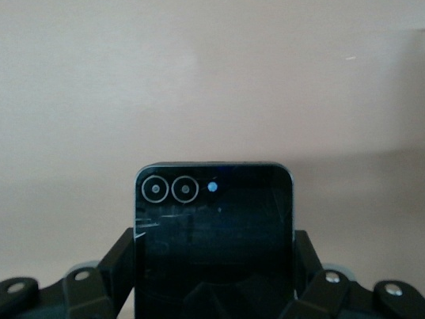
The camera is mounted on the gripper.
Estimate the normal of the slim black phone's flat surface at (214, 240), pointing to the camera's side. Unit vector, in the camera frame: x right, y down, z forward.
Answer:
(-0.07, 0.05, -1.00)
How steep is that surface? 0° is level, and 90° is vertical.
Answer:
6°
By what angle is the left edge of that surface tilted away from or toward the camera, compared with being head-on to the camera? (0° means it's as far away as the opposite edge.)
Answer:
Away from the camera by 3°
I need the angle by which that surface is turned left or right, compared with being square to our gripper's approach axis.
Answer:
Right by 1°
